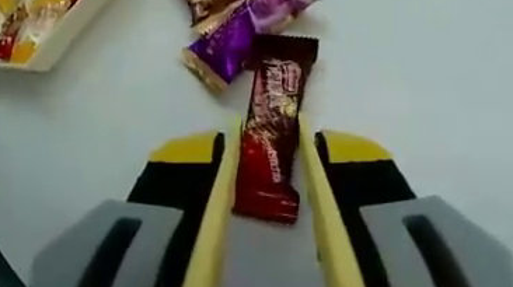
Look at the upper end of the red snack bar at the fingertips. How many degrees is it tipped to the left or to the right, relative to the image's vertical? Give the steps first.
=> Ends: upper 284,35; lower 260,220
Result: right by 7°
